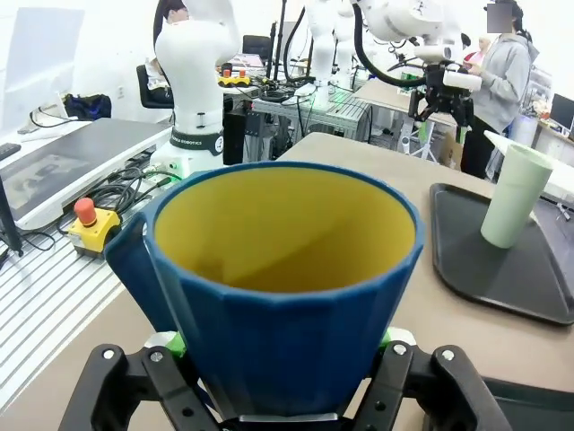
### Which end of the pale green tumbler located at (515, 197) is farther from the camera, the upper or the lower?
The lower end

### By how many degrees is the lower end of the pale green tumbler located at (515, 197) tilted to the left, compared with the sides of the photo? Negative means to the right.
24

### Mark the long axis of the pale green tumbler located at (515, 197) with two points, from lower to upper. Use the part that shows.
(492, 244) and (534, 149)

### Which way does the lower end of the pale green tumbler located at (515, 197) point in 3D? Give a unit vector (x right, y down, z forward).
[-0.06, 0.81, 0.58]

